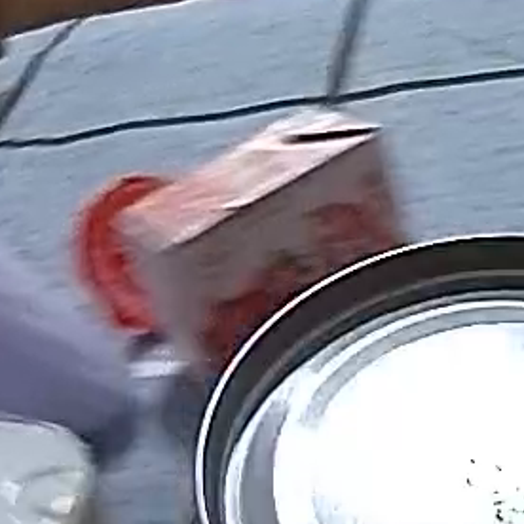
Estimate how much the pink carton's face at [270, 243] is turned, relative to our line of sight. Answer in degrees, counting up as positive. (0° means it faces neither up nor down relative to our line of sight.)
-19
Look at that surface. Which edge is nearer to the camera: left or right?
Left.
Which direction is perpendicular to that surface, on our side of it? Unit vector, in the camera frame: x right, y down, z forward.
x=0.45, y=0.30, z=-0.84
